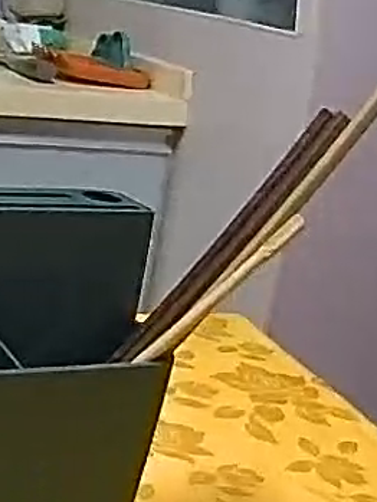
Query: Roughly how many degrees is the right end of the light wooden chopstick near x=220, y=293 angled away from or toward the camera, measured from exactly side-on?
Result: toward by 2 degrees
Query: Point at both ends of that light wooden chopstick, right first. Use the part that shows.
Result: x=301, y=215 and x=135, y=368
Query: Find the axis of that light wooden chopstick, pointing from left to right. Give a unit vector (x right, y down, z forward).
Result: x=0.75, y=-0.66, z=-0.04
